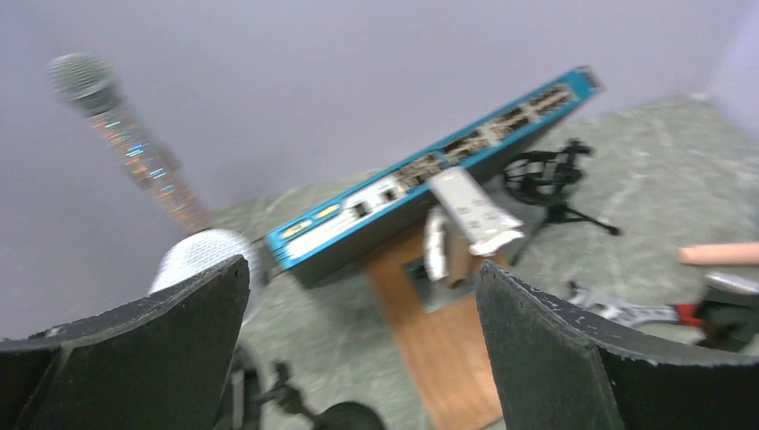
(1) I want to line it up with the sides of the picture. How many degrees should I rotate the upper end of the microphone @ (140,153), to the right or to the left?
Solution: turn it 39 degrees to the right
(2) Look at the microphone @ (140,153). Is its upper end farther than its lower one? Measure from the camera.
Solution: nope
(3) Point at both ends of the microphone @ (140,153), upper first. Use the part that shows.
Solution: (62,56) and (203,232)
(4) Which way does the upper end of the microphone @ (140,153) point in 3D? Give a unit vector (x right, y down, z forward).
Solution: (-0.13, -0.63, -0.76)
